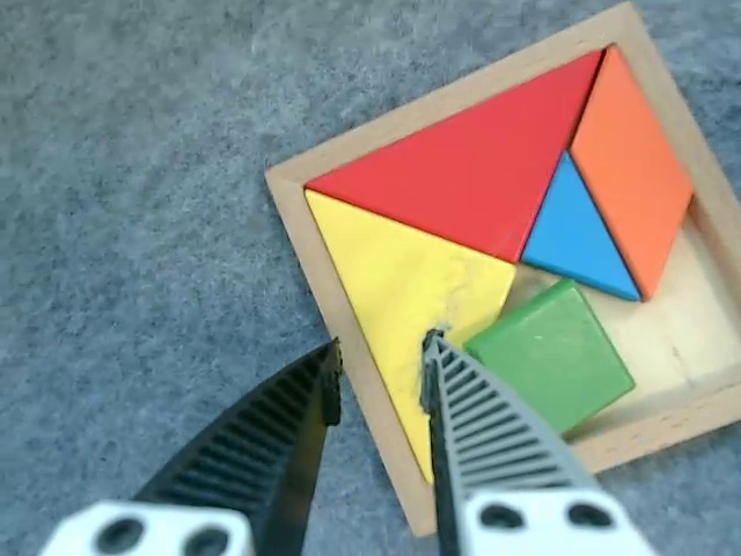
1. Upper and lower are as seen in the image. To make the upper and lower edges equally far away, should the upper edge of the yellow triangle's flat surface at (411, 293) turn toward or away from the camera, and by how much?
Turn it toward the camera by 3 deg
